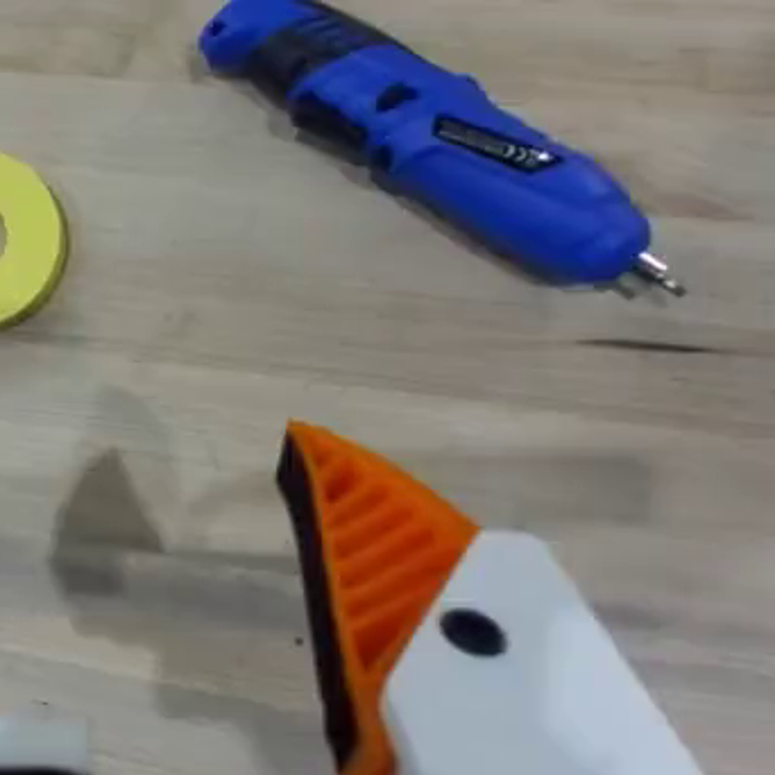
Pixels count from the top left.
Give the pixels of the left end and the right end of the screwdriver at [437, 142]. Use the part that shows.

[218, 5] and [683, 295]

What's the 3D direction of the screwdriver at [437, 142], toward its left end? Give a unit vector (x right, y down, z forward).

(-0.79, -0.61, -0.05)

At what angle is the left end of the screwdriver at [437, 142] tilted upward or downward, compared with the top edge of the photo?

32° up.

